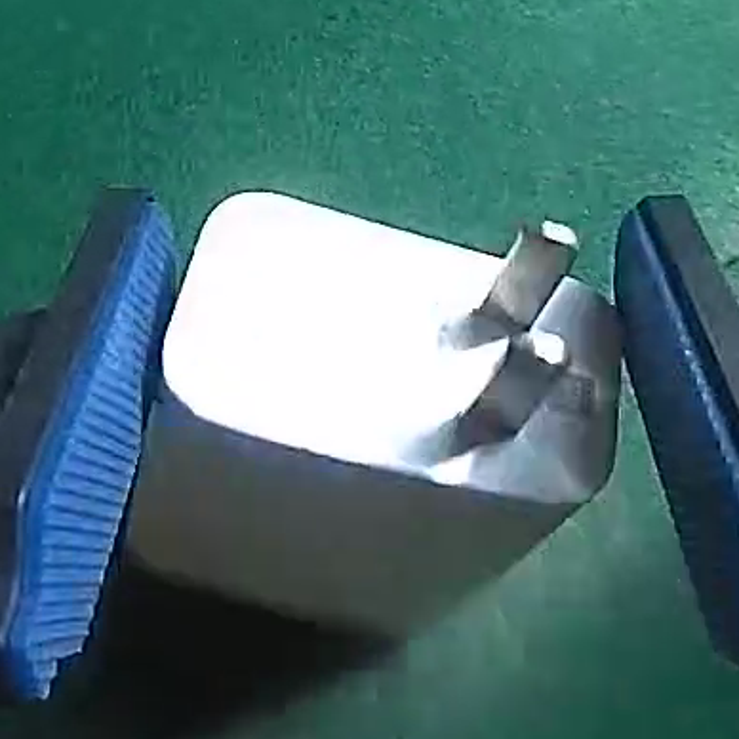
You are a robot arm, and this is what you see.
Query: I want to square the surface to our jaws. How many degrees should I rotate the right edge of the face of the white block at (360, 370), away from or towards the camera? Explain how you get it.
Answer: Normal (right, down, forward): x=0.12, y=-0.34, z=-0.93
Line between the fingertips: x=1.00, y=0.00, z=0.00
Result: turn it towards the camera by 7°
